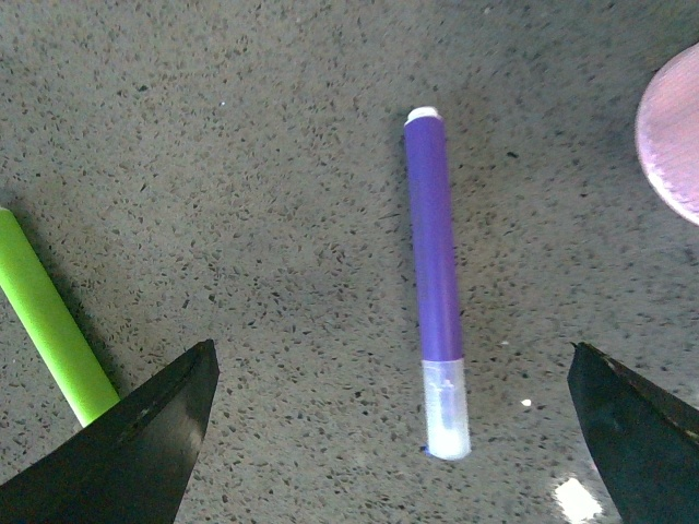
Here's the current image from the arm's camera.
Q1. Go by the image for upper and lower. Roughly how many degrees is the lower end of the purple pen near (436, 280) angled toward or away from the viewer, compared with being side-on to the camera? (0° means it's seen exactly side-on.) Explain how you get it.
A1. Ends: lower (450, 459); upper (421, 107)
Axis, upper to lower (right, down, forward): [0.06, 0.99, -0.11]
Result: 4 degrees toward

